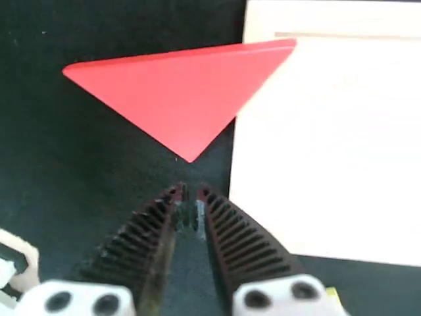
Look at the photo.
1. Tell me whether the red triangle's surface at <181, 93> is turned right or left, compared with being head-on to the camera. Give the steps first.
Normal (right, down, forward): (-0.09, 0.55, -0.83)
Result: left
